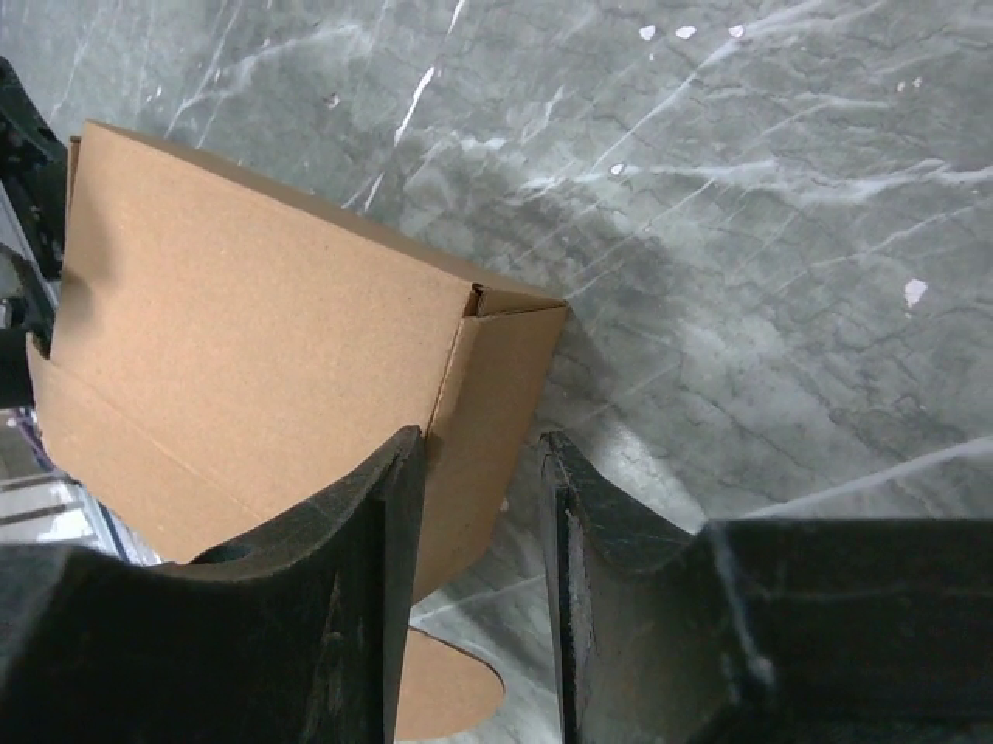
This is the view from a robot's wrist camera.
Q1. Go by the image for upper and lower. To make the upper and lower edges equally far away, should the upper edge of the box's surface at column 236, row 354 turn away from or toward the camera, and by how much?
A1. turn it 7° away from the camera

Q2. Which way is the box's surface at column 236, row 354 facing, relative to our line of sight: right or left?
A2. left

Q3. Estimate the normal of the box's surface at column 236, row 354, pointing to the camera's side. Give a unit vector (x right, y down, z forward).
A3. [-0.49, 0.10, -0.86]

